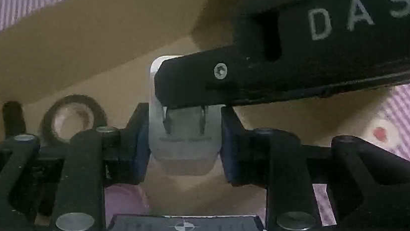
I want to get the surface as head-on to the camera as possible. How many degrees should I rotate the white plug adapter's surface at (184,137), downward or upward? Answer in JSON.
{"turn": "up", "degrees": 12}
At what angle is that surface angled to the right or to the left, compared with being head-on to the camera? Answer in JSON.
{"direction": "left", "degrees": 5}
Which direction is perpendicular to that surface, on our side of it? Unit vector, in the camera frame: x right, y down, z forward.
[-0.04, 0.15, -0.99]
